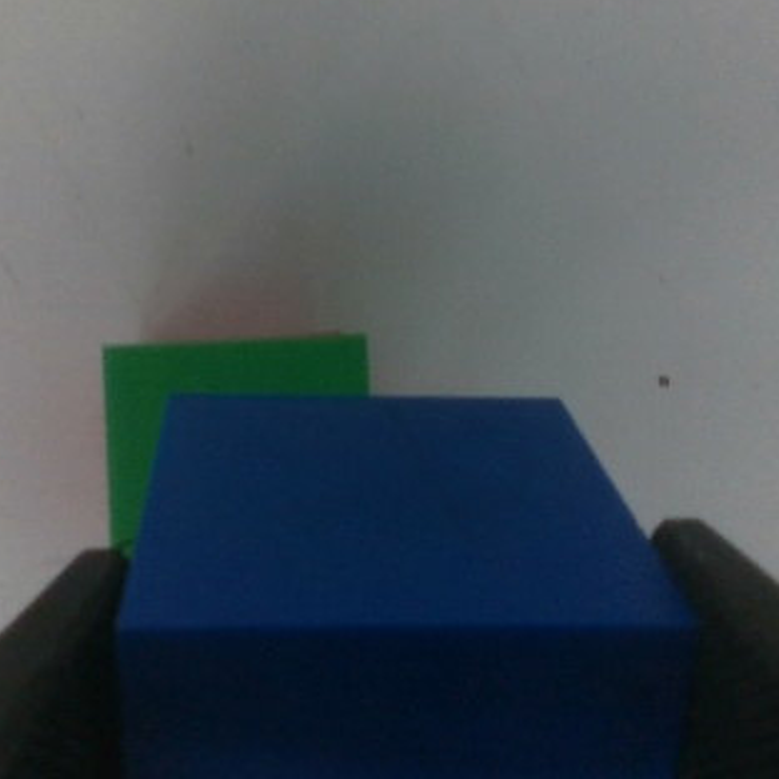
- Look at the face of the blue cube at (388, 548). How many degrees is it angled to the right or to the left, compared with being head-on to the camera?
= Right by 7 degrees.
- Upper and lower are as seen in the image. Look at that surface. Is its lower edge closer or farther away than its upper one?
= Closer.
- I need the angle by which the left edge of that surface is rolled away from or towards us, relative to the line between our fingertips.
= Towards by 5 degrees.
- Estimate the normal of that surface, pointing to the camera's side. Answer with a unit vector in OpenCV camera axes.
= [0.05, -0.95, -0.32]
